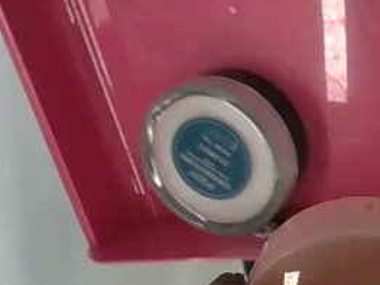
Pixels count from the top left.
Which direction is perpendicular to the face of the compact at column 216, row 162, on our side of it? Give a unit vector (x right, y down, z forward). (-0.53, 0.34, -0.78)
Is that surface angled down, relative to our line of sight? yes
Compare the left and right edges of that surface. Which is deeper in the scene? the left edge
